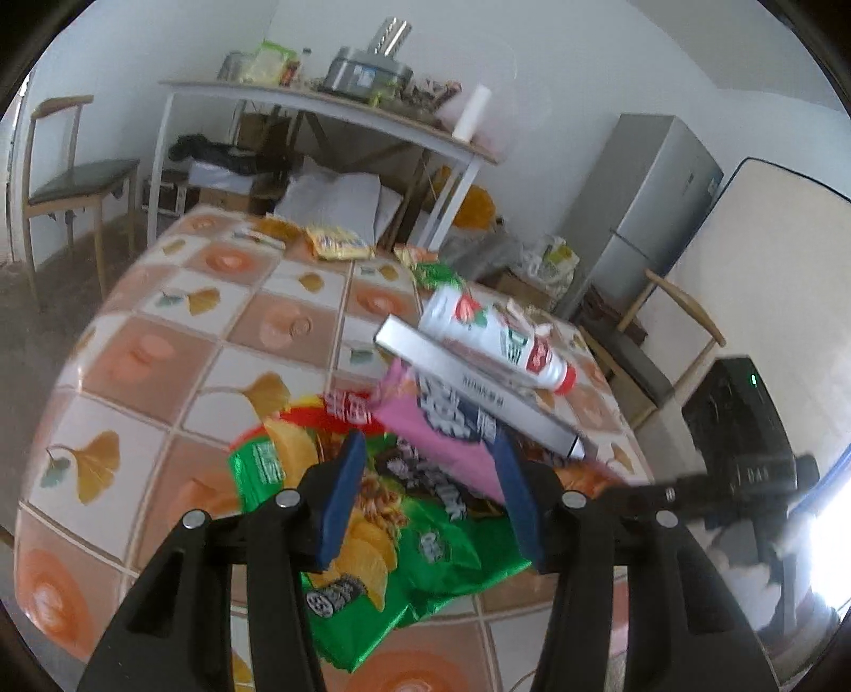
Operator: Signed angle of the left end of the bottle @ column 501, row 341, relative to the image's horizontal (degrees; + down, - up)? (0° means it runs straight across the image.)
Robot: -30
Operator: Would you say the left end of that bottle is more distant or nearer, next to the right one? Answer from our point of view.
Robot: Nearer
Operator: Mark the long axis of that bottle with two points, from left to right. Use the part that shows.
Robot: column 428, row 300 and column 573, row 385
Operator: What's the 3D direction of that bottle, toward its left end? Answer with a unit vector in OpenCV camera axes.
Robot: (-0.87, -0.46, -0.16)
